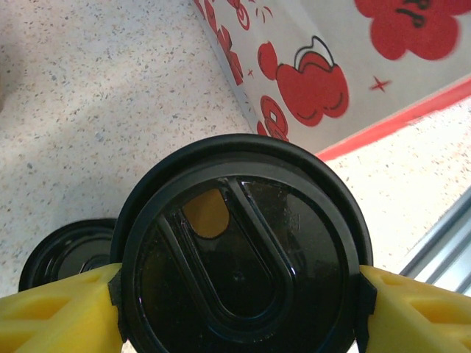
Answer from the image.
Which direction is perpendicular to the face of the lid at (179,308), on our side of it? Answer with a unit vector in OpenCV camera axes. [0.02, -0.01, -1.00]
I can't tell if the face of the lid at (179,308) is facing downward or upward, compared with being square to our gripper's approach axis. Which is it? Upward.
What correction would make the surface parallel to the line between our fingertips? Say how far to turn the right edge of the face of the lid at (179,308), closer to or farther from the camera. Turn it 2° closer to the camera.
